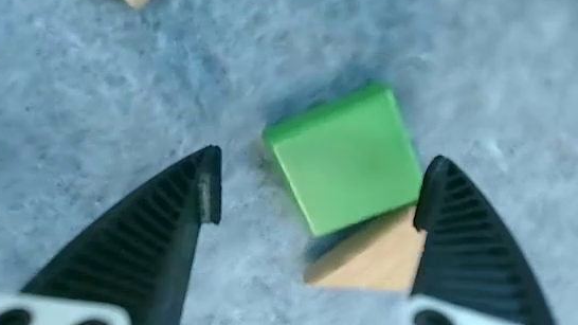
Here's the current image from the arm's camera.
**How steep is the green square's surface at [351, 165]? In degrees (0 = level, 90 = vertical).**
2°

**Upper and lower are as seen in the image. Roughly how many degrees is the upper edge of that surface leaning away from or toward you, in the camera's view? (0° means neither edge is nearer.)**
toward by 30°

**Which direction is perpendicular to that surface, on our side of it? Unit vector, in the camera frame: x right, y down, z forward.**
[0.08, 0.49, -0.87]

